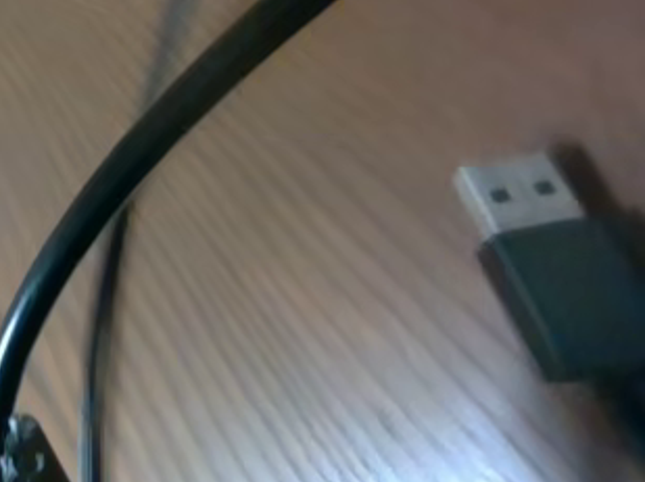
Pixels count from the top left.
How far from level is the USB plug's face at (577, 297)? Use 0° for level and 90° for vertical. 37°
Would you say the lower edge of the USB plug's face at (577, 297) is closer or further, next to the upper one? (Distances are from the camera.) closer
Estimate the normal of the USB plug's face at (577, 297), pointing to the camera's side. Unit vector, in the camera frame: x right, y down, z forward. [0.00, -0.39, -0.92]
